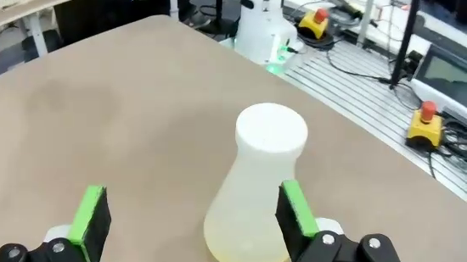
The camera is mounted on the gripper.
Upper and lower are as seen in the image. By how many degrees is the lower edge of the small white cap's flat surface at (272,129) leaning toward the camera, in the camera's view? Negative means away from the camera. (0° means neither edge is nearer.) 49
